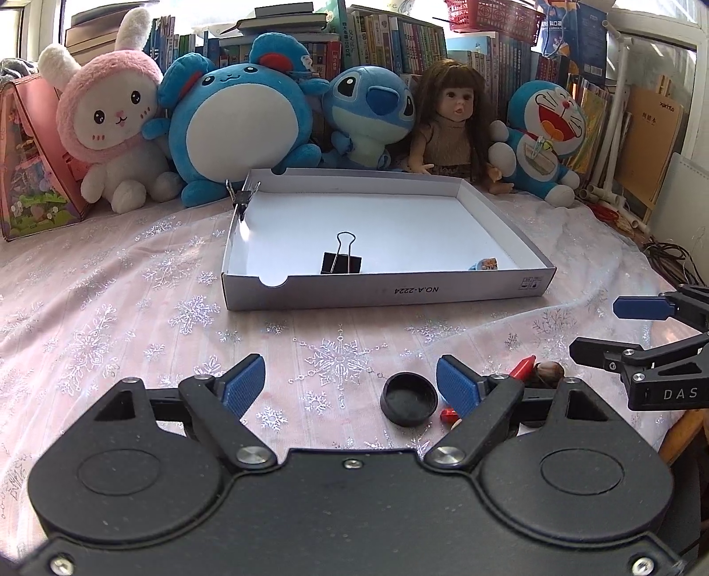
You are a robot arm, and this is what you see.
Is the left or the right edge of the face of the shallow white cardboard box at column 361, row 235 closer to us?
Left.
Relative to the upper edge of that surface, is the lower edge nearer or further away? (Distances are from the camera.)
Nearer.
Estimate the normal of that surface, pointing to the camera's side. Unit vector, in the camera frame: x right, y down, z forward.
[0.11, -0.77, -0.63]
